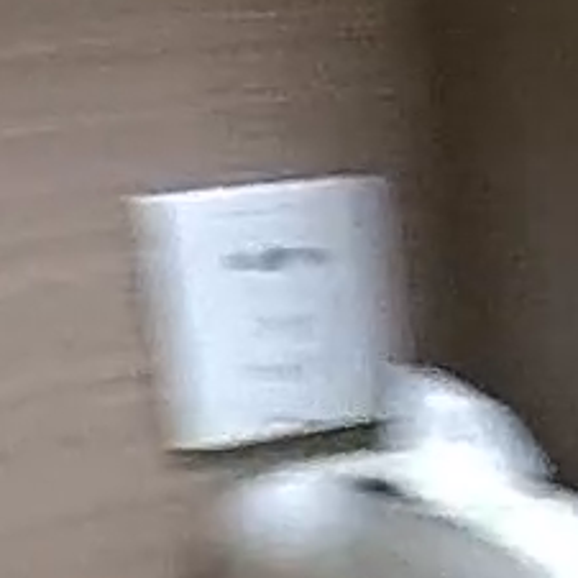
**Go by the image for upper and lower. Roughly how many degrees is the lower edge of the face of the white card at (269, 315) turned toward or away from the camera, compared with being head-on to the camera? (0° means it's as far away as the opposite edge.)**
7° away from the camera

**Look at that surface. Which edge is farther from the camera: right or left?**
the right edge

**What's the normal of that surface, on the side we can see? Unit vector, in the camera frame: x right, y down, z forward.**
x=0.51, y=0.09, z=-0.86

